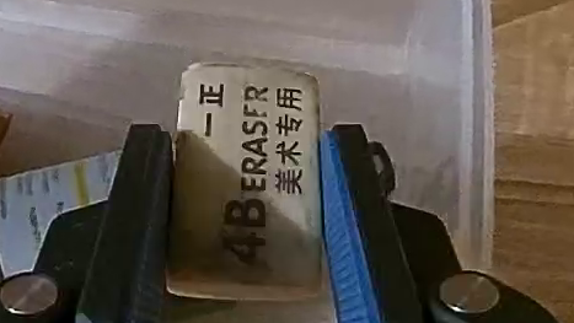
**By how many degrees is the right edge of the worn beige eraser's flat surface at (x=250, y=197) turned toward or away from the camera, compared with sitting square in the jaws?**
6 degrees away.

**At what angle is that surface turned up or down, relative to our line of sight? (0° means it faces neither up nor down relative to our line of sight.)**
21 degrees up.

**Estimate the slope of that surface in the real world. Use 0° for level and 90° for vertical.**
11 degrees.

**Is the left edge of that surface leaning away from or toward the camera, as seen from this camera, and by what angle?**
8 degrees toward.

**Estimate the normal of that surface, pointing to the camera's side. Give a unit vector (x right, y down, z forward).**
[0.16, -0.40, -0.90]

